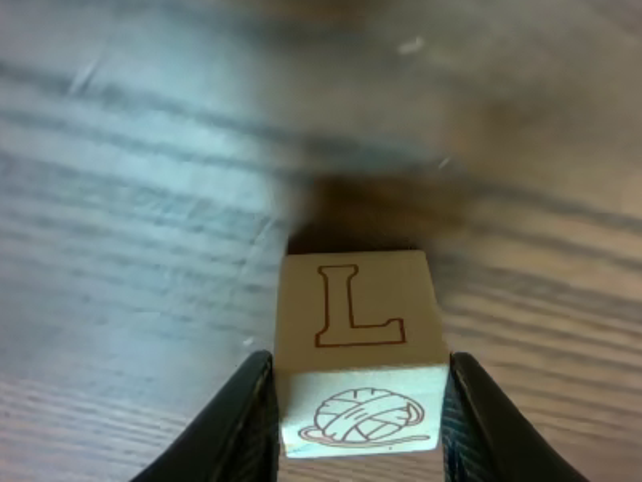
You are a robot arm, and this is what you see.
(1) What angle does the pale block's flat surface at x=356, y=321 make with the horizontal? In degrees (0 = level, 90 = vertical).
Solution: 90 degrees
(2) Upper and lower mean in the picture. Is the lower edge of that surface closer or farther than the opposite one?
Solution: closer
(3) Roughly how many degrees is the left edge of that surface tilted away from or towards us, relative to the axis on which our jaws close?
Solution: 1 degree towards
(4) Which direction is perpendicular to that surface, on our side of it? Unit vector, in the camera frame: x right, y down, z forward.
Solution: [-0.03, -0.74, -0.67]
